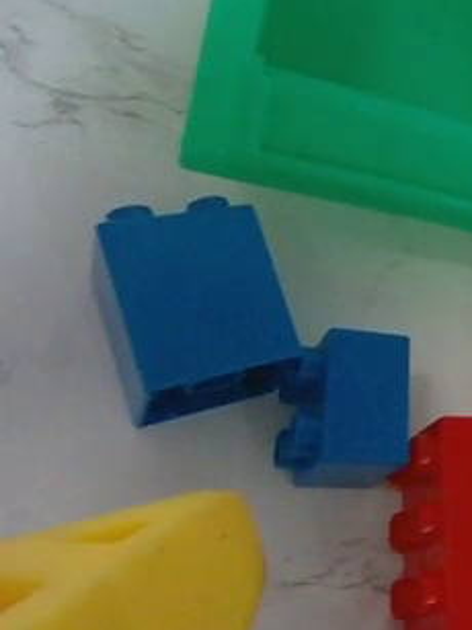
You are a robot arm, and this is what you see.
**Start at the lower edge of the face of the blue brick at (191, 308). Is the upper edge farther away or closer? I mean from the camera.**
Farther away

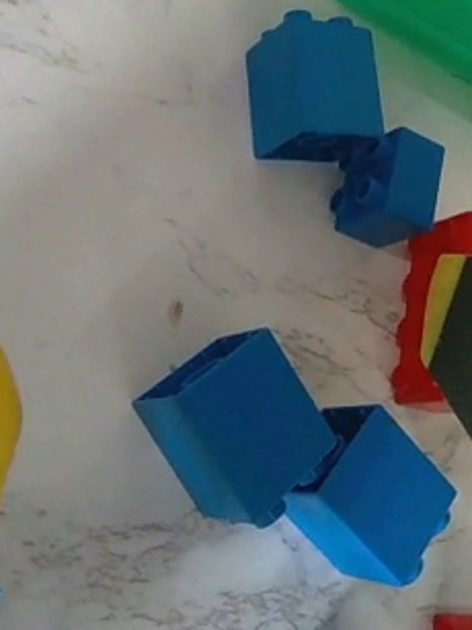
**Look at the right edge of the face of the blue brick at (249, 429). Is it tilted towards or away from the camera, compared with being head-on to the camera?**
Away

